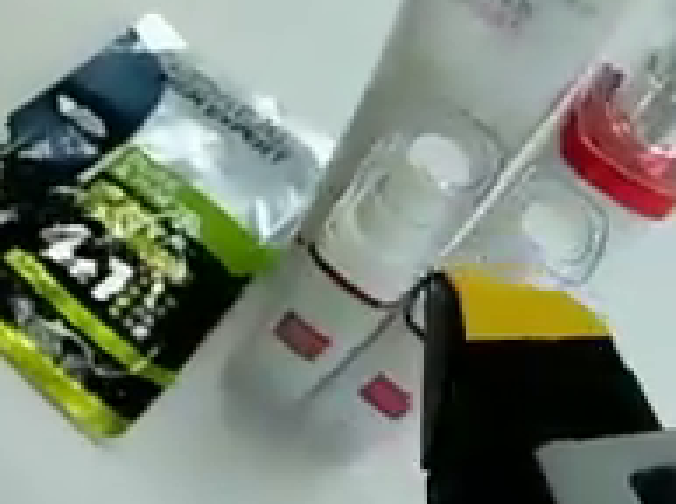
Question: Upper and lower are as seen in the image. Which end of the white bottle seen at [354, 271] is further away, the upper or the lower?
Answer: lower

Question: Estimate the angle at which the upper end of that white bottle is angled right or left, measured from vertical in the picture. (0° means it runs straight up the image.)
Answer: 35° right

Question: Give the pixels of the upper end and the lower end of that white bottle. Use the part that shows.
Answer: [443, 134] and [255, 401]

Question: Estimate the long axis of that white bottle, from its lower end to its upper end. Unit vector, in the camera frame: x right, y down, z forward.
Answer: [0.38, -0.61, -0.70]

